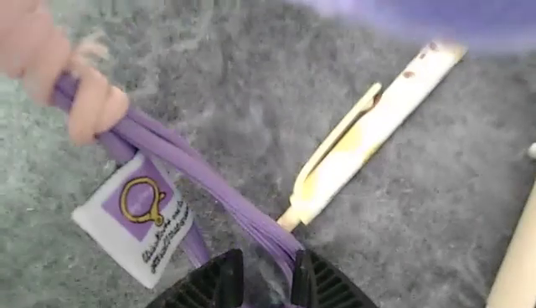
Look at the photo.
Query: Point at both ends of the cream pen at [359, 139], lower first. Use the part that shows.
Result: [280, 223] and [453, 38]
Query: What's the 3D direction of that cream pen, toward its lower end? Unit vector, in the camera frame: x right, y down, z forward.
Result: [-0.68, 0.74, 0.00]
